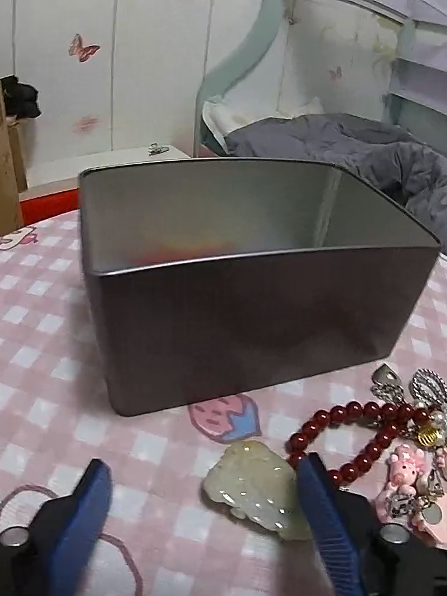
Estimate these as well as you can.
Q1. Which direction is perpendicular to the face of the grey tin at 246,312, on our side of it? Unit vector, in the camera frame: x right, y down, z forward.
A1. x=0.33, y=0.61, z=-0.72

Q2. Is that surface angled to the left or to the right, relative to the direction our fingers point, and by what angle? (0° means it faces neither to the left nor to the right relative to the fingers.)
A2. Right by 20°.

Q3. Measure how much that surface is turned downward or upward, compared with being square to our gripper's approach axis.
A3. Down by 35°.

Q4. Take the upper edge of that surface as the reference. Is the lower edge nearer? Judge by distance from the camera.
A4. No.

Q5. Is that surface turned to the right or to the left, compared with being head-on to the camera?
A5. Right.

